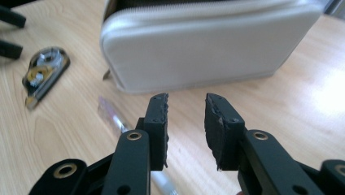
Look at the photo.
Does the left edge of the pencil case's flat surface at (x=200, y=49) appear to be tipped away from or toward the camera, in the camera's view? toward
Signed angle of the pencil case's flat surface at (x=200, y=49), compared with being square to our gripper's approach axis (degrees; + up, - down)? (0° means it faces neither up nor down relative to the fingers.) -42
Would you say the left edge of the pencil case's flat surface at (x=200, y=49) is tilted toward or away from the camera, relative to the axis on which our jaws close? toward
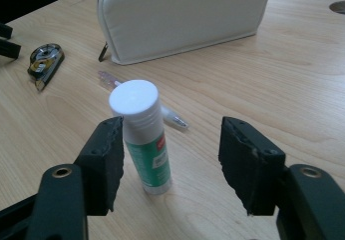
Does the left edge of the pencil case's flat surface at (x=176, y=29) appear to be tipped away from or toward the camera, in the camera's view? toward
